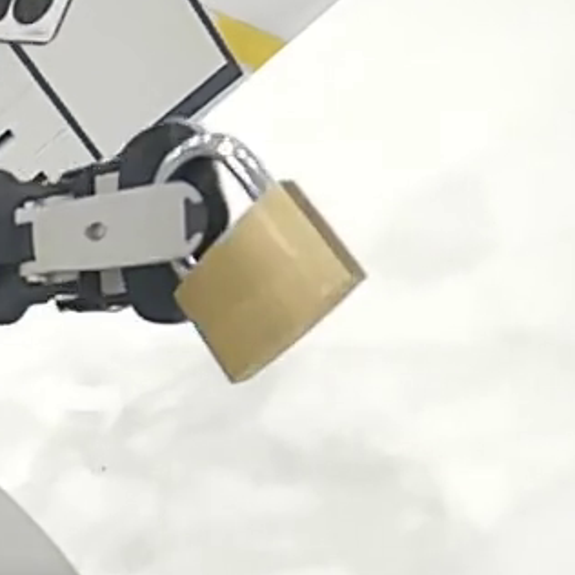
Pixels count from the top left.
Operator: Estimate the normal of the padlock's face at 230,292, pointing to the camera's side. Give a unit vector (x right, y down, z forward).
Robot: [-0.49, 0.13, -0.86]
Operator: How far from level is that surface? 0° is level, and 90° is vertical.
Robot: 51°
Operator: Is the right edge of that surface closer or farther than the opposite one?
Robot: Closer
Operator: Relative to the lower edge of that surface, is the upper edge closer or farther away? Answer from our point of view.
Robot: Closer
